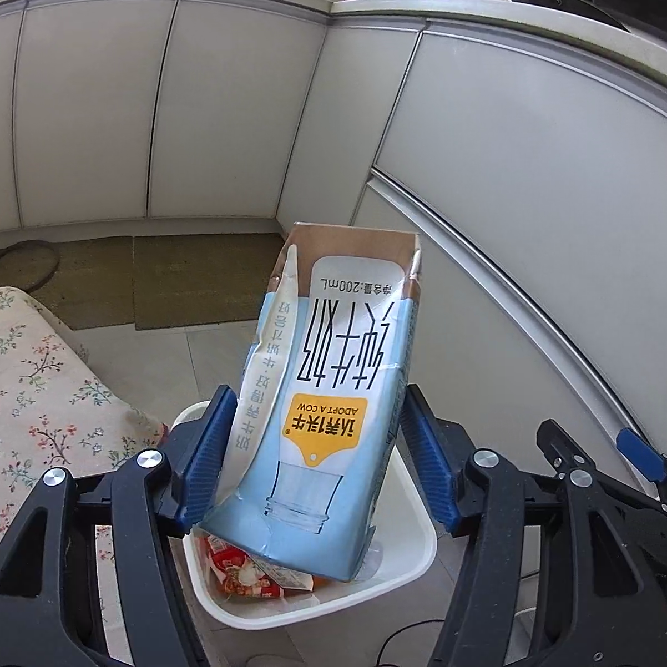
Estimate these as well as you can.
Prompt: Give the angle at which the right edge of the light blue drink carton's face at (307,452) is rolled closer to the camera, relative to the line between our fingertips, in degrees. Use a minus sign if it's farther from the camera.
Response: 15

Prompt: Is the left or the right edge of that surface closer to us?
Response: Right.

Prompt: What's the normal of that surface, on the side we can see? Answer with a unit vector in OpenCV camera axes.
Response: [-0.21, -0.45, -0.87]

